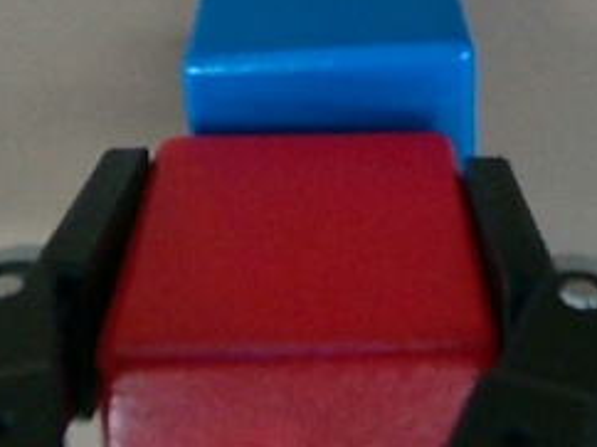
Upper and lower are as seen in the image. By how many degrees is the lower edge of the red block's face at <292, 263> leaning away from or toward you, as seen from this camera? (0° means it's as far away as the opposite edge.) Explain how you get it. Normal (right, down, forward): x=-0.03, y=-0.75, z=-0.67
Result: 46 deg toward
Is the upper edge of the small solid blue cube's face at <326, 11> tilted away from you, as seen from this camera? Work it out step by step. Normal (right, down, forward): x=-0.07, y=-0.76, z=-0.65
Result: yes
